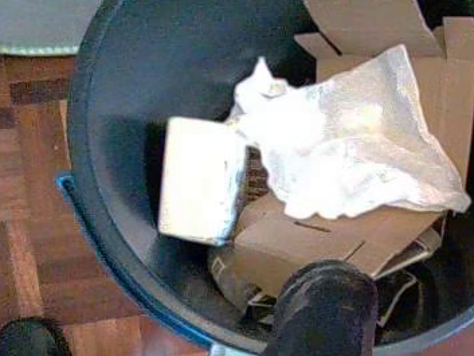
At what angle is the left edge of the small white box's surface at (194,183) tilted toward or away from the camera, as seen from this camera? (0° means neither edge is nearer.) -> 6 deg away.
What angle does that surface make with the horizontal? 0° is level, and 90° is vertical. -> 11 deg.
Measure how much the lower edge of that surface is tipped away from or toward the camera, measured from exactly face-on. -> 1 deg toward.
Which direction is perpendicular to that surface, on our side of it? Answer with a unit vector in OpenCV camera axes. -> (-0.03, -0.03, -1.00)
